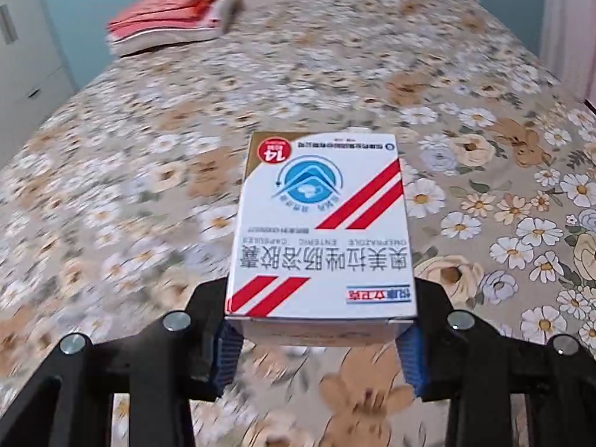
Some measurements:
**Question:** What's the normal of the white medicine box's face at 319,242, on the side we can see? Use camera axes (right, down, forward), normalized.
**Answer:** x=-0.06, y=-0.44, z=-0.89

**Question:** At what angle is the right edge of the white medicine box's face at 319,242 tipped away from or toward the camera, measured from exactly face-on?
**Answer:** 0 degrees

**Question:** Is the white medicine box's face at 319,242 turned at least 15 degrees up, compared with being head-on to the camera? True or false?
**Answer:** true

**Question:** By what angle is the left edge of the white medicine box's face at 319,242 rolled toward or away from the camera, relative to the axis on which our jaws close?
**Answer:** 0 degrees

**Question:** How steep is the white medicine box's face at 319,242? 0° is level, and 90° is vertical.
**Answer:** 19 degrees

